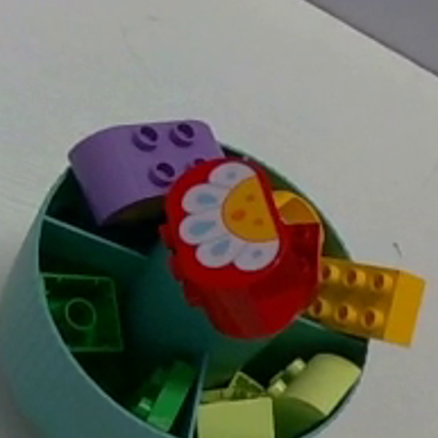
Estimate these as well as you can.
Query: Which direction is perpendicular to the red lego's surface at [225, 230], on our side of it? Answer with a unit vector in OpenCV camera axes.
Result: x=-0.28, y=-0.64, z=-0.71
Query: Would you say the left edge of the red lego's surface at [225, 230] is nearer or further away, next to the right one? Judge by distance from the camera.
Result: further away
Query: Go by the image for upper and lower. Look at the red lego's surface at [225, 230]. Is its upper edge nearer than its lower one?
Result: no
